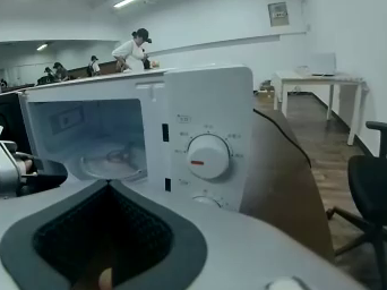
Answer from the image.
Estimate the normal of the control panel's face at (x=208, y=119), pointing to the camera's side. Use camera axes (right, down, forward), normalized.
x=-0.19, y=0.43, z=-0.88
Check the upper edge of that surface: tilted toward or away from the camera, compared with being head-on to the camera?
toward the camera
